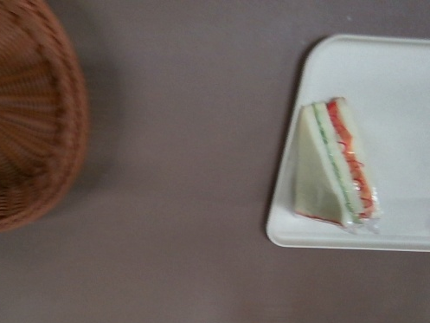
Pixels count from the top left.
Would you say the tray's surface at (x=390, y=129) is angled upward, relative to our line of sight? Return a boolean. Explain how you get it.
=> Normal (right, down, forward): (0.18, 0.33, -0.93)
Result: False
